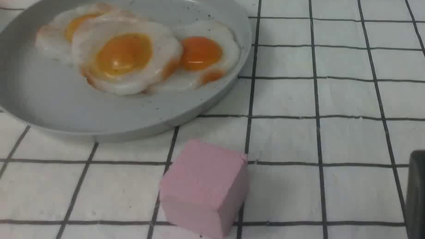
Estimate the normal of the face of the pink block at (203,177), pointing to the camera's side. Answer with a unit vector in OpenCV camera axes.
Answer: (-0.13, -0.63, -0.76)
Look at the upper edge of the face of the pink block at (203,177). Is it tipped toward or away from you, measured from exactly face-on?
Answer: away
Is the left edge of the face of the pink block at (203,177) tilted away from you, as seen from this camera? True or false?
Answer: true
